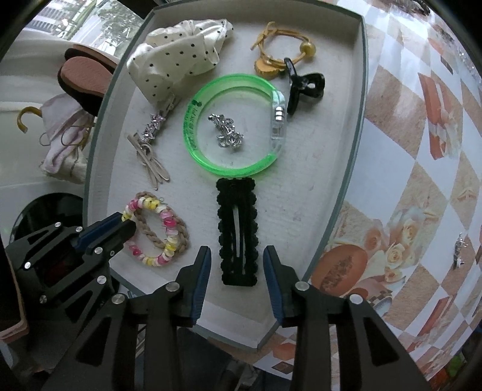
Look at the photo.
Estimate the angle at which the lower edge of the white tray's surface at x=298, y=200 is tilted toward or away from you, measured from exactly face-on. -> Away by 6°.
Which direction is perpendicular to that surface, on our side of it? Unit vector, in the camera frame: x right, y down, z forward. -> [-0.23, 0.08, -0.97]
